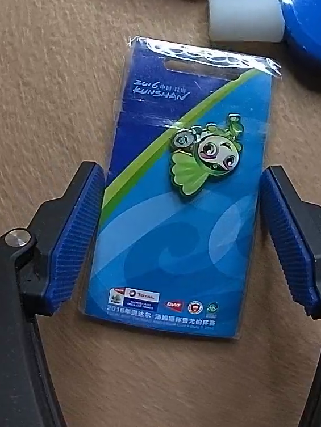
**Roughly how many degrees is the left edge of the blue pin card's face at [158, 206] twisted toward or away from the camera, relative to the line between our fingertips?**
0°

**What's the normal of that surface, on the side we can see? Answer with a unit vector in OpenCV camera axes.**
(-0.04, 0.05, -1.00)

